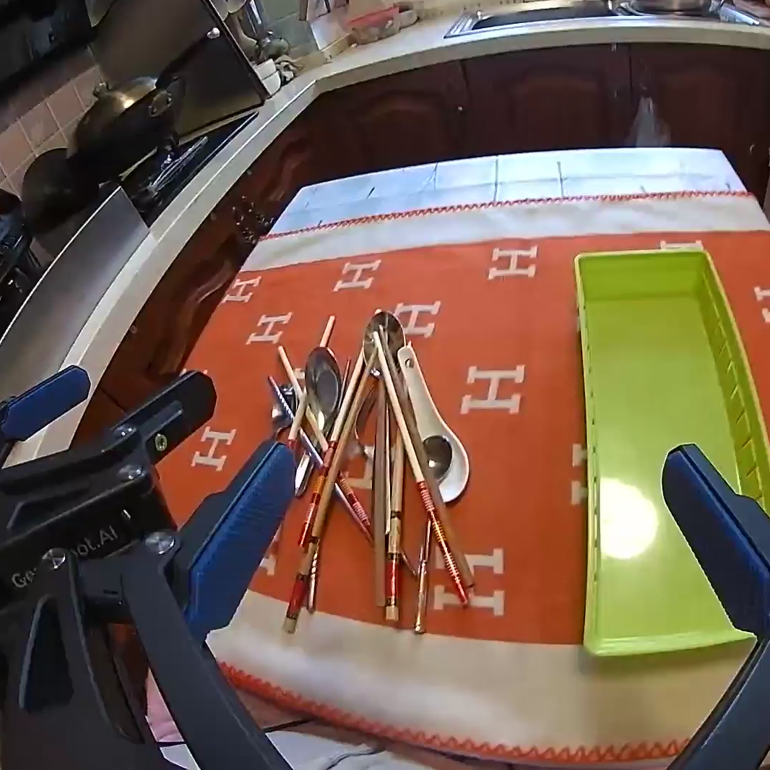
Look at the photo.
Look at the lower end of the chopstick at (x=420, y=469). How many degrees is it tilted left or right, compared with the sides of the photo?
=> 20 degrees right
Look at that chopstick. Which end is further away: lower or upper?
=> upper
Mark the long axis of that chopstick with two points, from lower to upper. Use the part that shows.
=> (x=471, y=603) and (x=375, y=332)
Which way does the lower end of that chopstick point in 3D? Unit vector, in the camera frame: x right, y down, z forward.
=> x=0.23, y=0.76, z=-0.60
